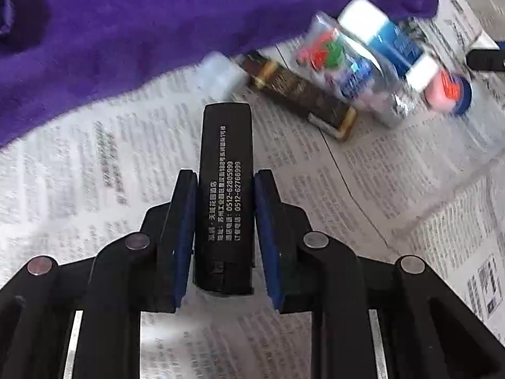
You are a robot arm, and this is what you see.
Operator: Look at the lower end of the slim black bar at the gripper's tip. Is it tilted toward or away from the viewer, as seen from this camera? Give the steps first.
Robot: Ends: lower <223, 296>; upper <224, 102>
Axis, upper to lower (right, down, forward): (0.03, 0.95, -0.30)
Result: toward the viewer
